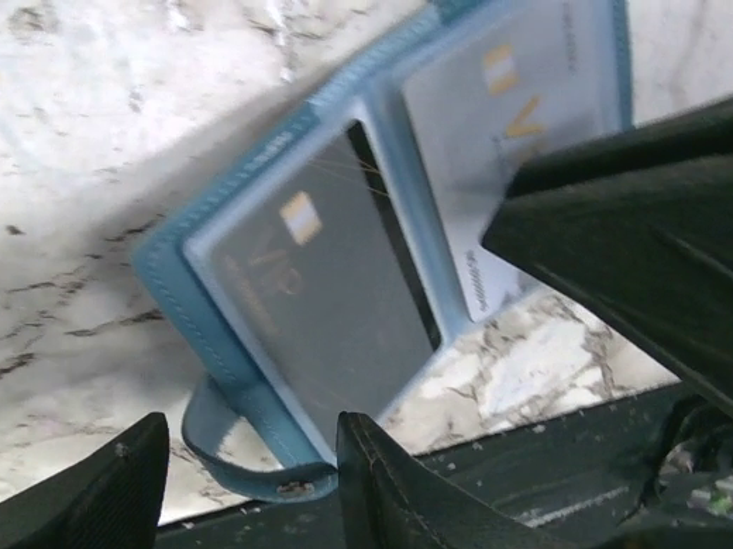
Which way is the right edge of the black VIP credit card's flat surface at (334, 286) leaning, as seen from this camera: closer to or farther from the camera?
farther
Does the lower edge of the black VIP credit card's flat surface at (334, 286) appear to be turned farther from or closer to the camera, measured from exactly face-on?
farther
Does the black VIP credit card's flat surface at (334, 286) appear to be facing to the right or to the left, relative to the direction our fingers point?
right
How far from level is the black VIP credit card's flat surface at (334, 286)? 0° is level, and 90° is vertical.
9°
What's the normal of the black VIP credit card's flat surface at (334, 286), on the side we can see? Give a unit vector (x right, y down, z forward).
(0.62, 0.27, -0.73)
